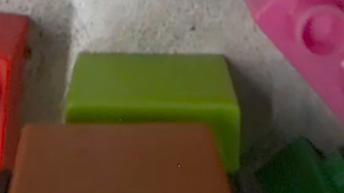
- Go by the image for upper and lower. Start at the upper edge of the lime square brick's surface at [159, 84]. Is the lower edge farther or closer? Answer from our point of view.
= Closer
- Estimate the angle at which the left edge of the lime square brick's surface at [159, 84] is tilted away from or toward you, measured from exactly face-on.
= Toward by 4°
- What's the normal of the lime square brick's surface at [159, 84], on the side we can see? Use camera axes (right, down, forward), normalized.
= x=0.04, y=-0.87, z=-0.49
